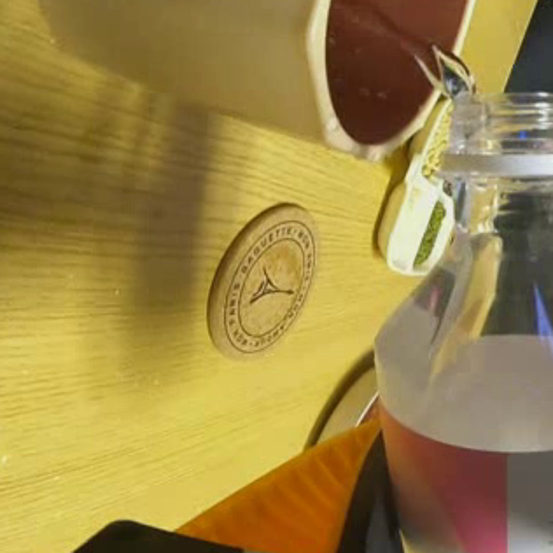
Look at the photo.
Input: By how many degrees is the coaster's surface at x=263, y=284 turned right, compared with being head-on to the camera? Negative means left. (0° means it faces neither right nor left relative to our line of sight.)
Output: 57
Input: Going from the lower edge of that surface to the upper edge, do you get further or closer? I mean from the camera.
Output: Closer
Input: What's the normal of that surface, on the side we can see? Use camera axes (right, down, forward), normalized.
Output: [0.81, 0.30, -0.51]
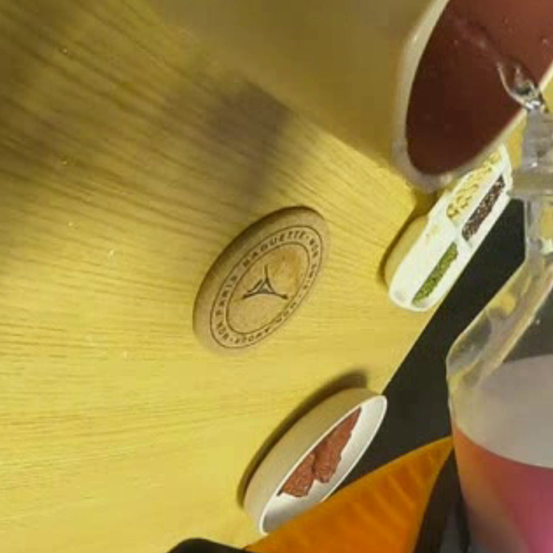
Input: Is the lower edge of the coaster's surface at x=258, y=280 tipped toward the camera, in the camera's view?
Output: No
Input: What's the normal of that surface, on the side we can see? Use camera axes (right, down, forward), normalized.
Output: [0.69, 0.47, -0.55]
